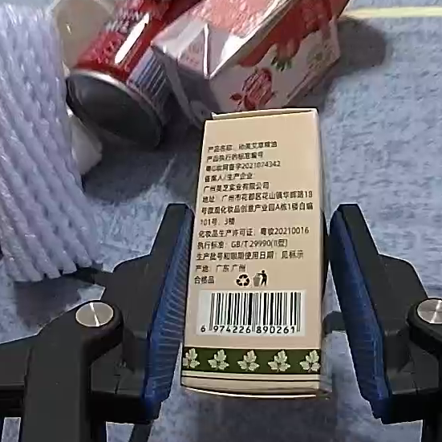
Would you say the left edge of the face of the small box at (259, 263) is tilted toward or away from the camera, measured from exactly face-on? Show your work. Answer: Normal (right, down, forward): [-0.31, -0.34, -0.89]
Result: away
